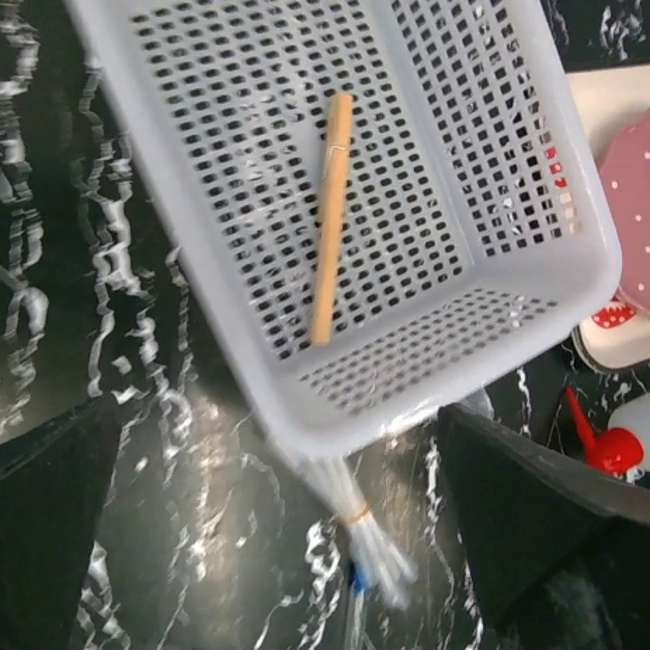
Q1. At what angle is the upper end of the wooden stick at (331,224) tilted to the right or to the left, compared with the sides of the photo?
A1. Right by 5°.

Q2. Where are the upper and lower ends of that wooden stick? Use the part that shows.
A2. (342,93) and (321,345)

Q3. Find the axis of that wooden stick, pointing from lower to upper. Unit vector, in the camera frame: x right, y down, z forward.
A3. x=0.08, y=-1.00, z=0.02

